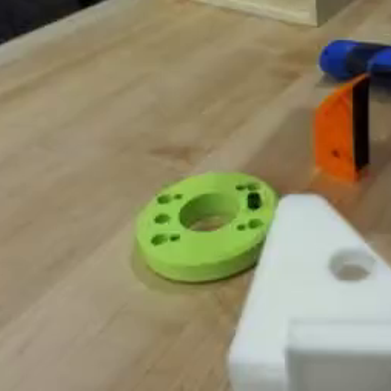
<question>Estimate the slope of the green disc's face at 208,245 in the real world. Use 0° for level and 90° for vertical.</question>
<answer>0 degrees</answer>
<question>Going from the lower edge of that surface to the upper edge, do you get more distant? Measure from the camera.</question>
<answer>yes</answer>
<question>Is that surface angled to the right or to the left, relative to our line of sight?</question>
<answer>to the left</answer>
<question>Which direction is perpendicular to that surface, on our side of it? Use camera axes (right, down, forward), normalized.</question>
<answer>(-0.18, -0.75, -0.64)</answer>
